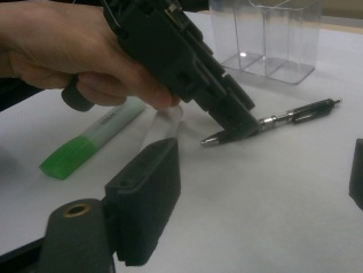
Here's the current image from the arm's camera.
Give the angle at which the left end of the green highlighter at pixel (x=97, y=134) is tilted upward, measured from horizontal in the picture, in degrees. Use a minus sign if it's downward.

-38

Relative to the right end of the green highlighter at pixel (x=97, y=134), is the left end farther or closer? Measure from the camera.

Closer

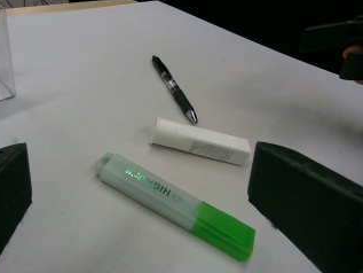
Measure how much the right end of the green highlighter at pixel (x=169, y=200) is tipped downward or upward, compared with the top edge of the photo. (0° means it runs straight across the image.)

30° down

